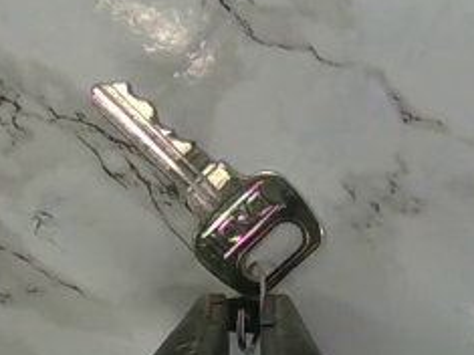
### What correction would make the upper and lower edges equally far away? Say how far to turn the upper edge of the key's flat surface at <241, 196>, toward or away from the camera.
turn it 15° away from the camera

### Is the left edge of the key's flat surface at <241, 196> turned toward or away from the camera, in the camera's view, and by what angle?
10° away from the camera

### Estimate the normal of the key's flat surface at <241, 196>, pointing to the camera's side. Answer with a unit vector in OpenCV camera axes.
[-0.18, 0.24, -0.96]

